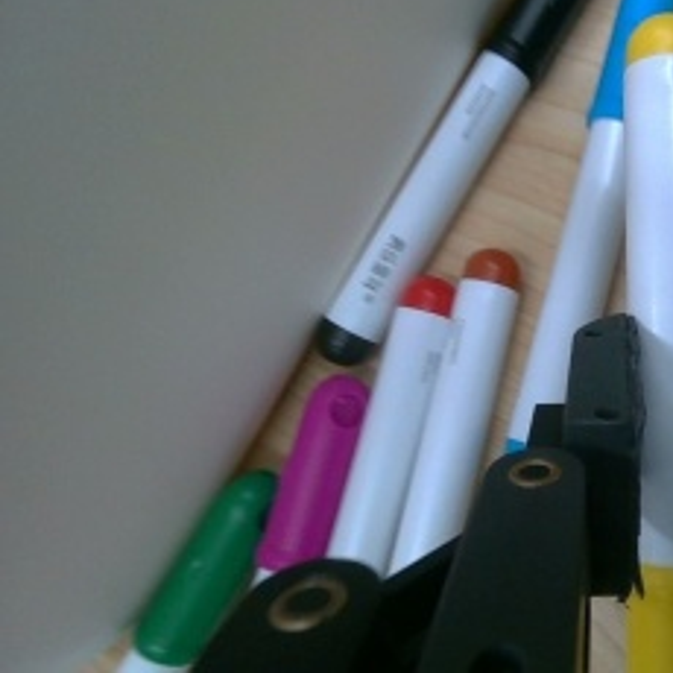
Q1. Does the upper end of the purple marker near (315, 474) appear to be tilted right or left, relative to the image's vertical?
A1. right

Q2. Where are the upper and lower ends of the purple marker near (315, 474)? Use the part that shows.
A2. (347, 375) and (279, 584)

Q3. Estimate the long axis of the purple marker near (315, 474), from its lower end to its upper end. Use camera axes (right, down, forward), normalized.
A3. x=0.29, y=-0.96, z=0.04

